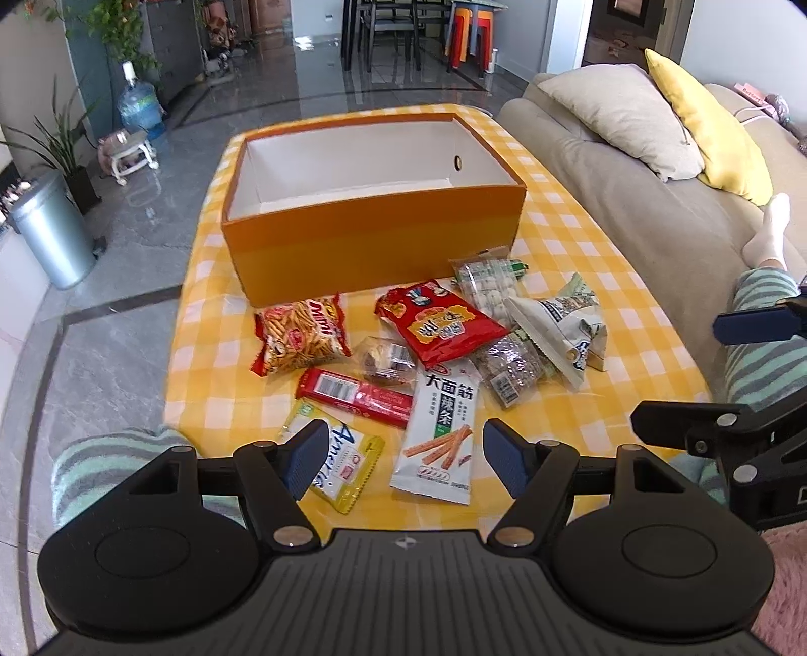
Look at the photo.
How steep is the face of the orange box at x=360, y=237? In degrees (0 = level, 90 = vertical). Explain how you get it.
Normal (right, down, forward): [0.23, 0.75, -0.62]
Up: [0.03, -0.61, -0.79]
Result: 88°
